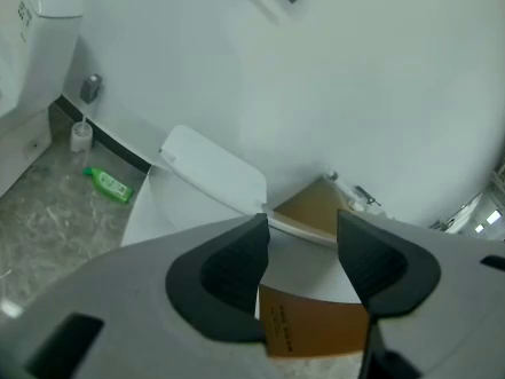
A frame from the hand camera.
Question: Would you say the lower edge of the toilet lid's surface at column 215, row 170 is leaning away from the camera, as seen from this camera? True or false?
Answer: False

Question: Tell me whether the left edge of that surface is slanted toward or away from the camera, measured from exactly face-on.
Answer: Toward

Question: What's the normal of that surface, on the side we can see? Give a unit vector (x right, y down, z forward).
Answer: (0.64, -0.41, -0.65)

